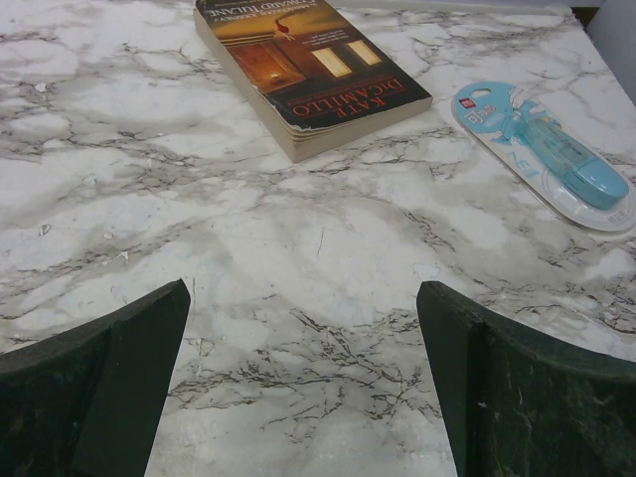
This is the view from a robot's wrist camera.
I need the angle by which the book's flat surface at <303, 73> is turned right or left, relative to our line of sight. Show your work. Normal (right, down, forward): x=0.10, y=-0.57, z=-0.82
Result: right by 8 degrees
